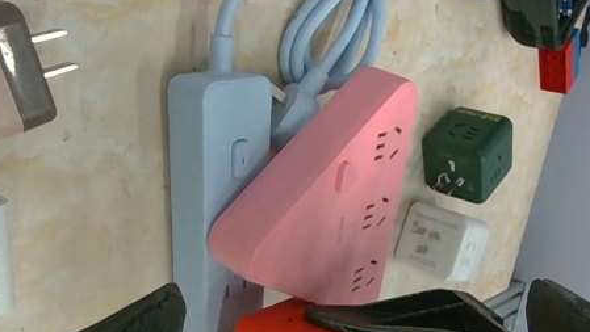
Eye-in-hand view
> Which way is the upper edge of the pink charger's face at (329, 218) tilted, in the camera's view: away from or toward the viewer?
toward
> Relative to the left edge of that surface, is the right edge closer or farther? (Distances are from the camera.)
farther
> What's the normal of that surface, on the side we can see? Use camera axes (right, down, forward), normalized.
[0.68, 0.28, -0.68]
